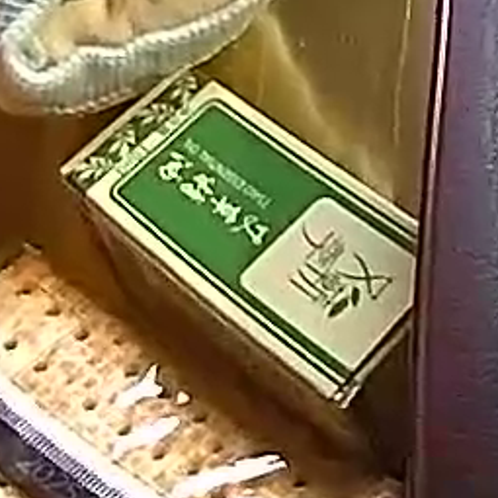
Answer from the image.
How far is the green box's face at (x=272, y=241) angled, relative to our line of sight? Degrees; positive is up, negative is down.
38
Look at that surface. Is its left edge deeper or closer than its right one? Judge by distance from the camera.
Deeper
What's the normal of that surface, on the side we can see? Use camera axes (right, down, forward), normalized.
x=-0.24, y=-0.60, z=-0.76
